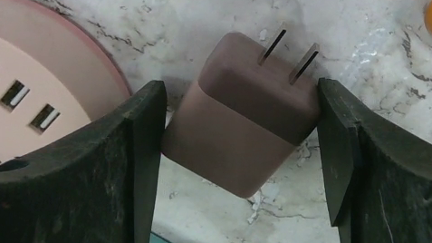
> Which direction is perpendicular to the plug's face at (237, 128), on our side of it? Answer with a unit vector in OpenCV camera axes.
x=-0.14, y=0.53, z=-0.84
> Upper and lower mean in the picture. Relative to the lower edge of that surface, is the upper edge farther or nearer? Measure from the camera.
Nearer
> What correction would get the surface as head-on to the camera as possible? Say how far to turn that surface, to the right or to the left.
Turn it to the right by 6 degrees
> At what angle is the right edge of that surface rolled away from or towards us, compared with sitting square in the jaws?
Towards us by 3 degrees
